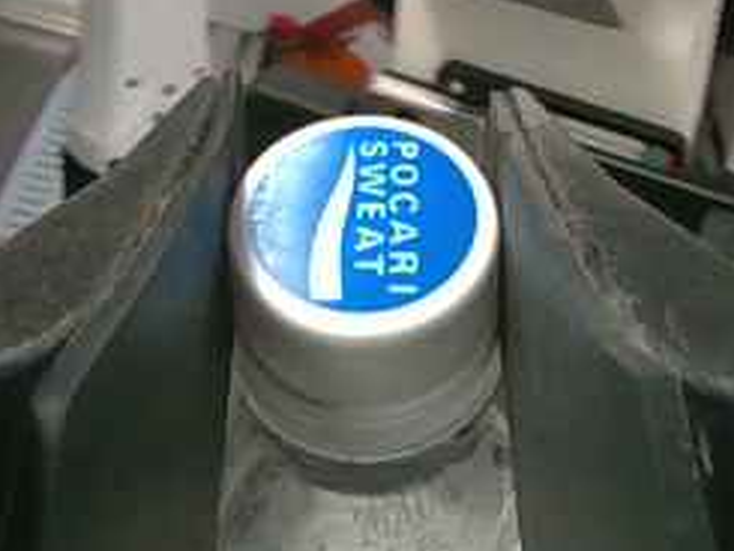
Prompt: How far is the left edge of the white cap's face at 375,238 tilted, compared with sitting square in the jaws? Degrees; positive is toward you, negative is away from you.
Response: 2

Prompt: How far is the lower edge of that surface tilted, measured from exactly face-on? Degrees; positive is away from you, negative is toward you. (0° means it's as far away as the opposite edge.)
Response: -37

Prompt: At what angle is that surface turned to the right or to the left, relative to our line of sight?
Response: 2° to the right

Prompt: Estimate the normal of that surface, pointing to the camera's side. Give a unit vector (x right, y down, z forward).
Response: x=0.03, y=-0.57, z=-0.82

